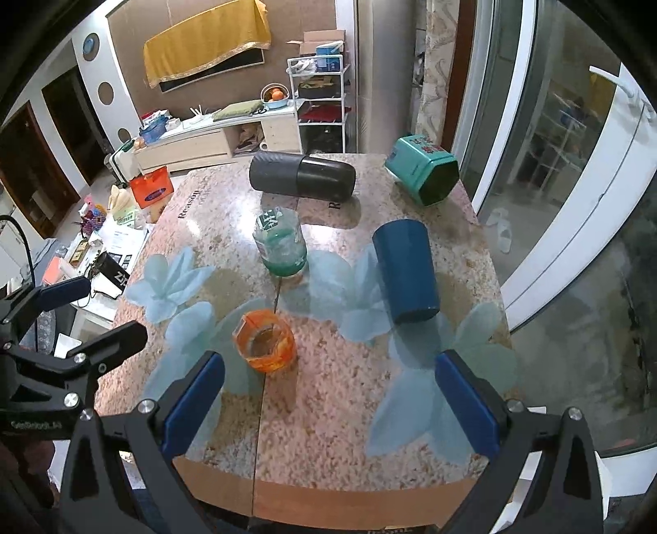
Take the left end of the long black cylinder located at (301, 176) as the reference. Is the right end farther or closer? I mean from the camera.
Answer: Closer.
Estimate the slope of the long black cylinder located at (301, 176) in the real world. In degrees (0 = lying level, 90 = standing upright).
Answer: 7 degrees.
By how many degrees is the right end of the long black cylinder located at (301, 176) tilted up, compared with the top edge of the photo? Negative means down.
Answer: -11
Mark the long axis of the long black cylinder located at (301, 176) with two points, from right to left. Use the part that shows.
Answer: (354, 188) and (248, 167)
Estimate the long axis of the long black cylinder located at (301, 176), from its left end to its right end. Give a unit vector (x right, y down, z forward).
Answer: [0.96, 0.27, -0.11]
